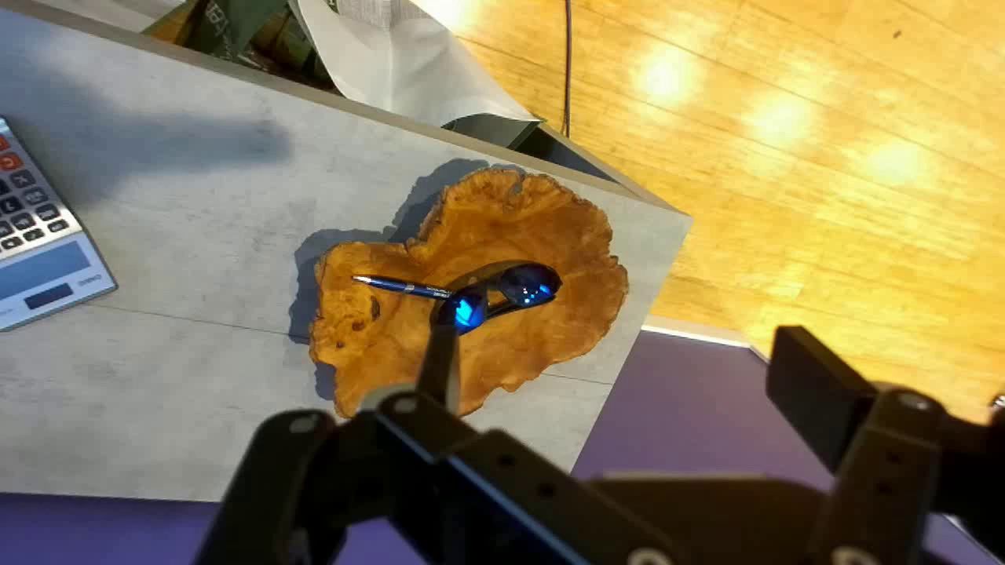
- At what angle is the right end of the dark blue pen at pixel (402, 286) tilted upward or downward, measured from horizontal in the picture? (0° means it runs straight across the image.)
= 11 degrees downward.
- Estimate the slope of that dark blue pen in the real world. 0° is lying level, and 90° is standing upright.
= 14 degrees.
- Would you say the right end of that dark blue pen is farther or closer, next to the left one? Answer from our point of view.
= Farther.
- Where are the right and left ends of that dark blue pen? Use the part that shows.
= (451, 295) and (352, 277)
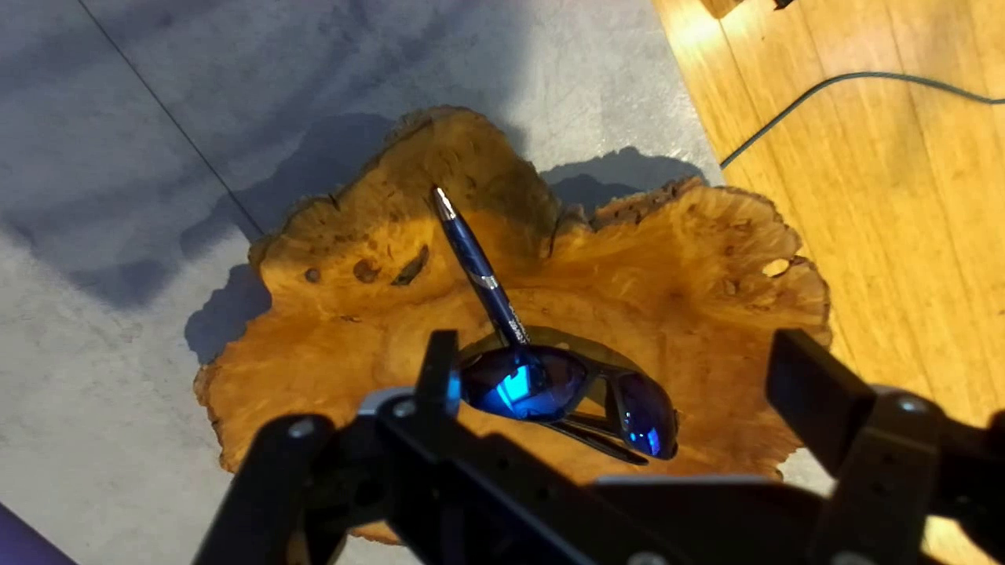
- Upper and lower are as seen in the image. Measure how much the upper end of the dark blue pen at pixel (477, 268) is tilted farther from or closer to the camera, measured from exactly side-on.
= 29 degrees closer to the camera.
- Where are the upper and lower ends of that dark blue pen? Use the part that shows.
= (434, 187) and (519, 348)
